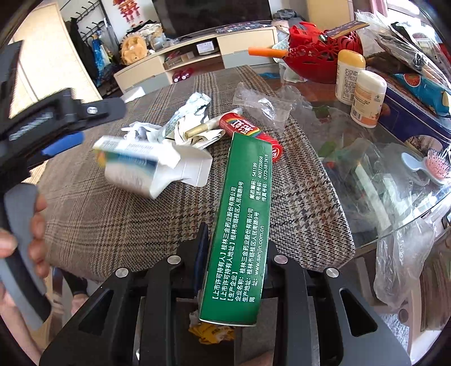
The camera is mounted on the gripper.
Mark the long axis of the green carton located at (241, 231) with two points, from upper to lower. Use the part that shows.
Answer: (253, 134) and (225, 325)
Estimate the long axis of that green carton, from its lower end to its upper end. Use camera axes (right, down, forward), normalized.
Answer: (0.17, -0.82, 0.55)
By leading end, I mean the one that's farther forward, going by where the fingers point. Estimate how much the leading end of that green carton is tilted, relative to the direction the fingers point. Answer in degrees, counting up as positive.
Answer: 42
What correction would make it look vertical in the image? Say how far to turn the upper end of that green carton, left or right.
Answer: turn it 8 degrees left
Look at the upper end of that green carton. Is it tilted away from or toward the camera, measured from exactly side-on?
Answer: away
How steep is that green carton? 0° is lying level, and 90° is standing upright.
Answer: 0 degrees
